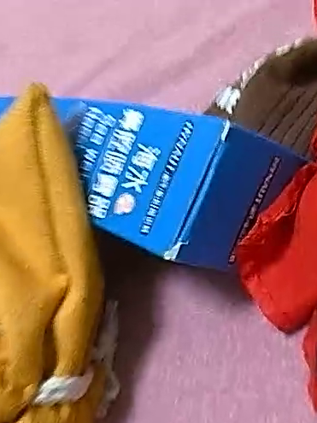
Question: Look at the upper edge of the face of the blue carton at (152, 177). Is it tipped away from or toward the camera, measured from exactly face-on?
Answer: away

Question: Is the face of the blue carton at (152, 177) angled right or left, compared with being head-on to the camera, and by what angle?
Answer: 42° left

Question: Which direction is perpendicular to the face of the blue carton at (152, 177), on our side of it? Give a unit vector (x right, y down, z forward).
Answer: x=-0.65, y=-0.13, z=-0.75

